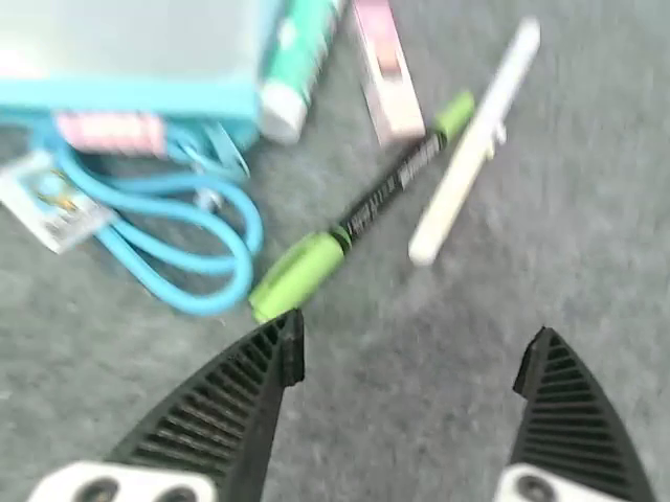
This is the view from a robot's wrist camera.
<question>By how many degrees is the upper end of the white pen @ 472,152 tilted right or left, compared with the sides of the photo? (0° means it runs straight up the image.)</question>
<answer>right by 26°</answer>
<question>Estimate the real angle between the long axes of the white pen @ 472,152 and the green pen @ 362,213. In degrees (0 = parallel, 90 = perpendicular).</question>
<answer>14°</answer>
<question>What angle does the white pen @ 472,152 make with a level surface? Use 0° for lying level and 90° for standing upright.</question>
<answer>0°</answer>
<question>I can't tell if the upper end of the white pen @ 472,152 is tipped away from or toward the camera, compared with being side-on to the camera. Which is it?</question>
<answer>away</answer>
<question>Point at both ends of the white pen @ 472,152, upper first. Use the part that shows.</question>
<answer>537,18 and 416,265</answer>
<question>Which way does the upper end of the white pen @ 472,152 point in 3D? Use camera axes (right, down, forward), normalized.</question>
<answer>(0.46, -0.81, 0.35)</answer>
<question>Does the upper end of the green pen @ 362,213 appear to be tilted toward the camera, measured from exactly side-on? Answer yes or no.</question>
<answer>no</answer>
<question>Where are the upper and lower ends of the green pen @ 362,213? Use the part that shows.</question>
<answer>475,99 and 255,320</answer>
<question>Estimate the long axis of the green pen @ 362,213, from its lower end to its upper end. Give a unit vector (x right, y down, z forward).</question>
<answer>(0.65, -0.66, 0.38)</answer>
